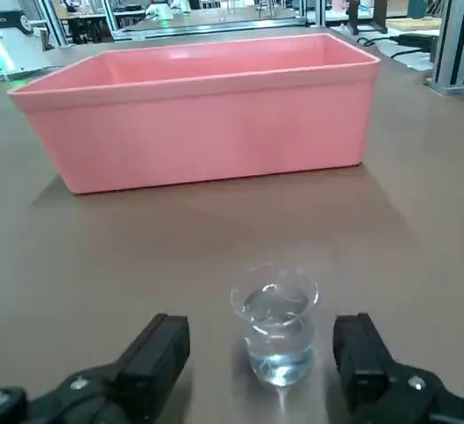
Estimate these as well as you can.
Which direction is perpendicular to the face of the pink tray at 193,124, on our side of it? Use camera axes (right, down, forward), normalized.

[-0.01, 0.62, -0.79]

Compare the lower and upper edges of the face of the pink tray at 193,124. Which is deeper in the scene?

The lower edge

